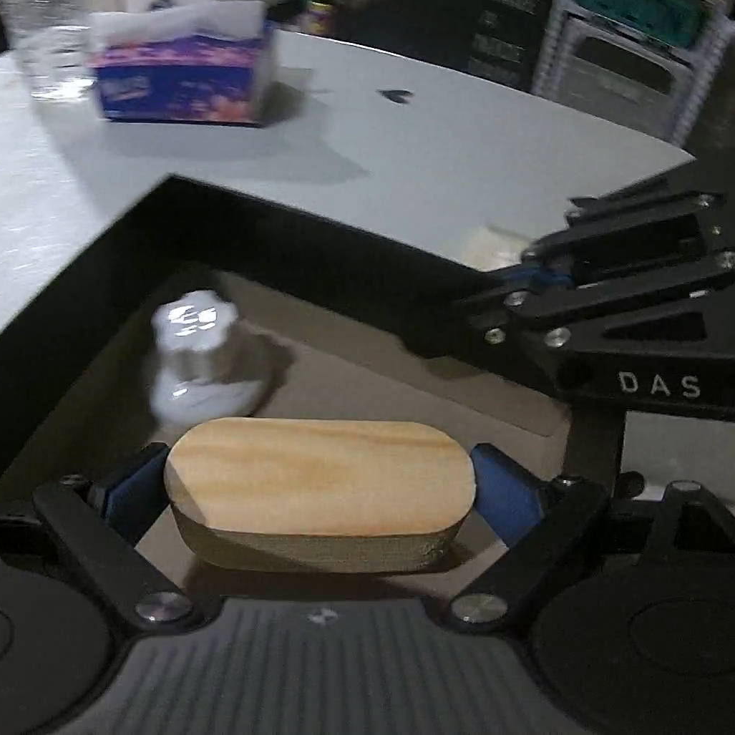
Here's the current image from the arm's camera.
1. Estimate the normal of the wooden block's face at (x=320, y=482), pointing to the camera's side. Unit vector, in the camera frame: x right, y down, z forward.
(0.08, -0.67, -0.74)
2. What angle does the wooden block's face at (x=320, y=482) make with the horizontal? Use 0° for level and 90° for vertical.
7°
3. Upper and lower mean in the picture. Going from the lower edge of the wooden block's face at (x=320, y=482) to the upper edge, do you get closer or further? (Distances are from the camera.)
further
